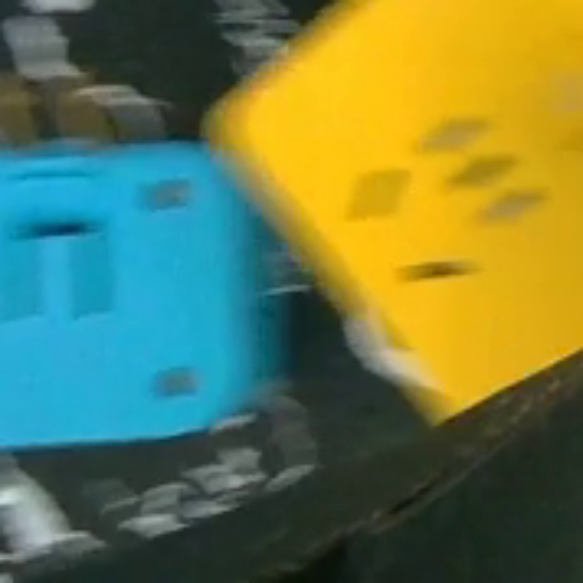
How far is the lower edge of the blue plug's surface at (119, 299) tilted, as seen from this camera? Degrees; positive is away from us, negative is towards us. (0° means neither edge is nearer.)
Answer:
2
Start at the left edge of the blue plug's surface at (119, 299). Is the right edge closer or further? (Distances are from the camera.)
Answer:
Closer.
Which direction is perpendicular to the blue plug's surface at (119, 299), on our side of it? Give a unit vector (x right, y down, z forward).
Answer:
[-0.39, 0.04, -0.92]
